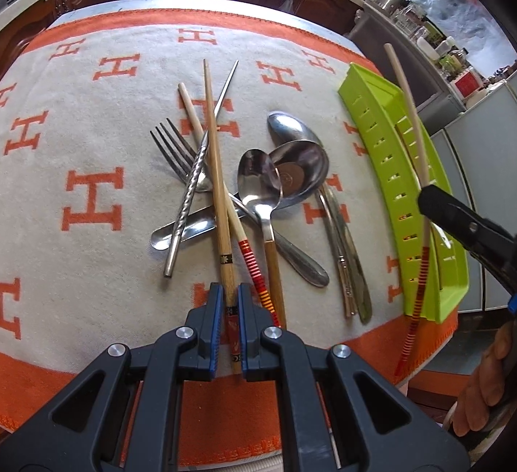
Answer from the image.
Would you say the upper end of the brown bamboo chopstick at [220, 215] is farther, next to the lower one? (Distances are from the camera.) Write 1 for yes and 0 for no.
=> 1
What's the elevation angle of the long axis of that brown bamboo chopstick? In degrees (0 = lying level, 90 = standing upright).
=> 1°
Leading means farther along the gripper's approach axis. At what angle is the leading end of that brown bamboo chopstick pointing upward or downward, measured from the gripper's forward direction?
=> upward by 61°
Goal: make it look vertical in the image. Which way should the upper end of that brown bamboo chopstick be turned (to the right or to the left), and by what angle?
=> turn it to the right by 6°
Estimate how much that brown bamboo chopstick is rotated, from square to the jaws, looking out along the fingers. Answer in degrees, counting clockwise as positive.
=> -8
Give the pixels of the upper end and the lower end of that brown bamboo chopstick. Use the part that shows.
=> [206, 59] and [239, 372]
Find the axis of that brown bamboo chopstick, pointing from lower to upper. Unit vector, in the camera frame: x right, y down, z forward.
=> [-0.14, -0.97, 0.19]
